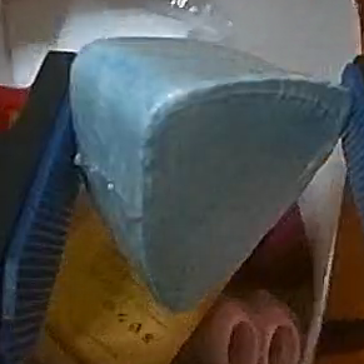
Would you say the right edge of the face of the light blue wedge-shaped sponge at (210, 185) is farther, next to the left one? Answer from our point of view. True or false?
True

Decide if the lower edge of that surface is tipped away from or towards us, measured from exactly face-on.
Away

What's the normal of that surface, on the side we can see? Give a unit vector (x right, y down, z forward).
x=0.55, y=0.60, z=-0.58

